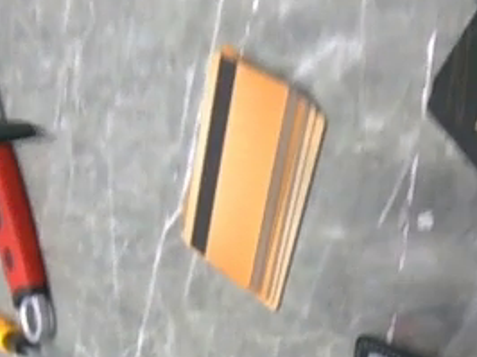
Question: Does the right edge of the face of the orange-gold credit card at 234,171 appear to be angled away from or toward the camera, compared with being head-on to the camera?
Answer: Toward the camera

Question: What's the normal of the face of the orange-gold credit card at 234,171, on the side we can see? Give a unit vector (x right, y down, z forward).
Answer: (-0.81, -0.01, -0.59)

